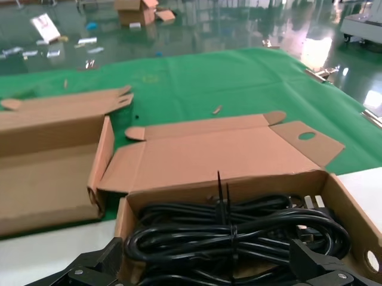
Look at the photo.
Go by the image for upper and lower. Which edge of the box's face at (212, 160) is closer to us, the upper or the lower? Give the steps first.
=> Normal (right, down, forward): (-0.10, -0.92, -0.38)
Result: The lower edge.
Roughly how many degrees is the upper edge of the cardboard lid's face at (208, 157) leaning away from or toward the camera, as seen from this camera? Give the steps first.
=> Normal (right, down, forward): (-0.10, -0.92, -0.37)
Result: 64° away from the camera.
